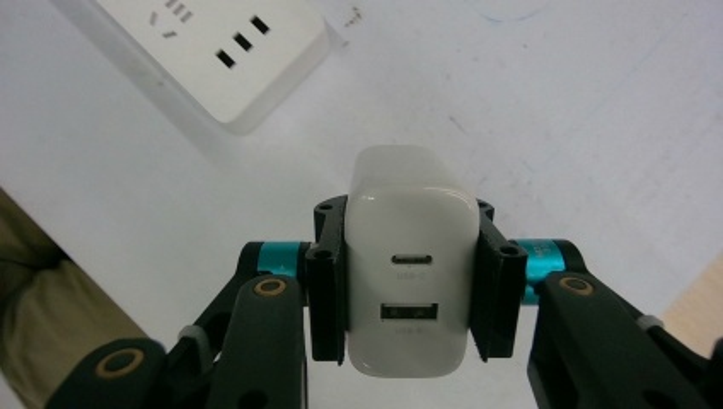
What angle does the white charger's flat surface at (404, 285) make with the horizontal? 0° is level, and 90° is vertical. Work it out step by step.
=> Normal (right, down, forward): x=0.00, y=0.29, z=-0.96
Up: x=0.00, y=-0.04, z=-1.00
Result: 19 degrees.
